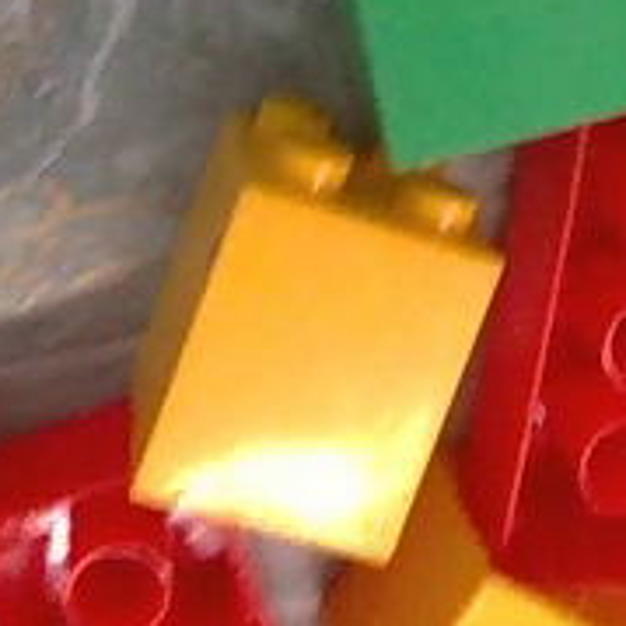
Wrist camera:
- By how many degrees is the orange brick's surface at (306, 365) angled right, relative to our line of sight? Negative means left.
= 7
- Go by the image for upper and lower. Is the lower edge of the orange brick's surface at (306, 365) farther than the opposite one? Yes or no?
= yes
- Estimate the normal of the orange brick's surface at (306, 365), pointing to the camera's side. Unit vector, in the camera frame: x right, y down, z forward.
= x=0.12, y=0.40, z=-0.91
